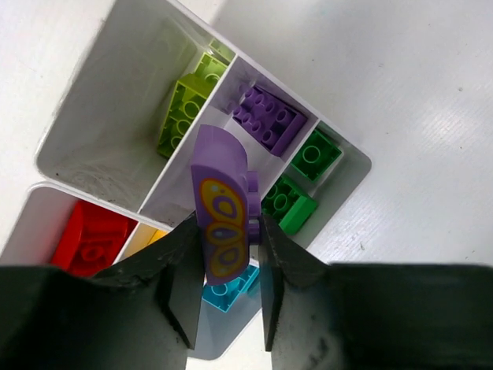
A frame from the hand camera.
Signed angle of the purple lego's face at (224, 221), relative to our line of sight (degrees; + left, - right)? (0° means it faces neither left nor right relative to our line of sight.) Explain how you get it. Normal (right, down, forward): x=0.11, y=0.55, z=-0.83
Result: -4
